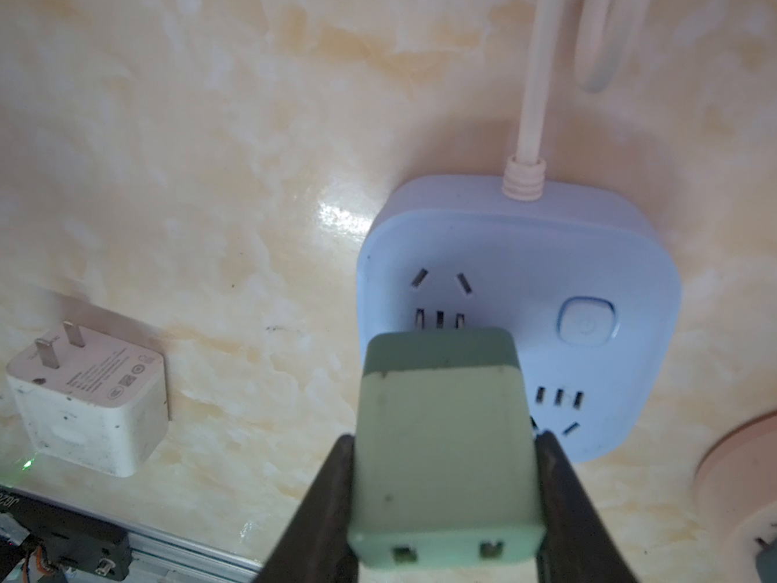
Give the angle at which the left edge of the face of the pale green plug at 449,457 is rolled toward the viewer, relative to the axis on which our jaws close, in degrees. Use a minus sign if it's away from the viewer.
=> -1
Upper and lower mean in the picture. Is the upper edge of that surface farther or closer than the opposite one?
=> farther
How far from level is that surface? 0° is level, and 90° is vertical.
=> 76°
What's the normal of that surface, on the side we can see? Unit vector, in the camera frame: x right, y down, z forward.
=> x=-0.11, y=-0.62, z=-0.77
